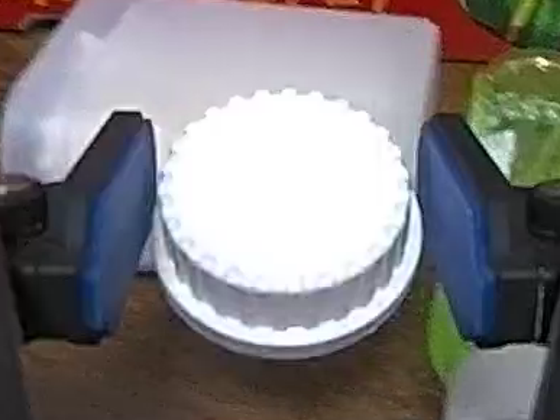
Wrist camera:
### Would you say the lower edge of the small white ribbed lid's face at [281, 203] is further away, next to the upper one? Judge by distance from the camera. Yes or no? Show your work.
Normal (right, down, forward): x=0.00, y=-0.59, z=-0.81
Result: no

